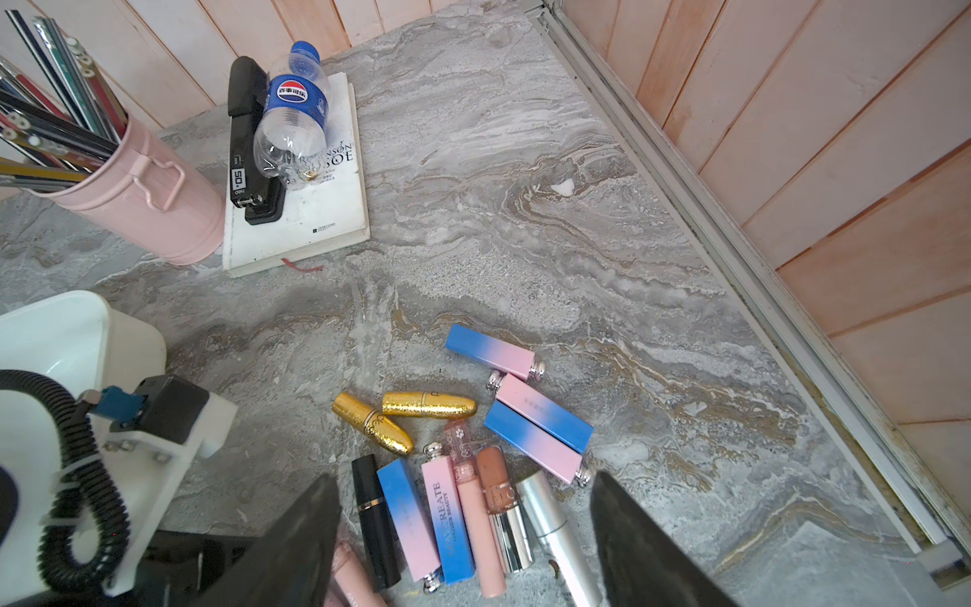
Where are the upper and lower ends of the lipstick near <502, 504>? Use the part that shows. <487, 447> and <520, 570>
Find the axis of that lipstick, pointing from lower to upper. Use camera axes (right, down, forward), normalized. [-0.30, -0.90, 0.32]
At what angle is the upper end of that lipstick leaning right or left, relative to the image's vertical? 15 deg left
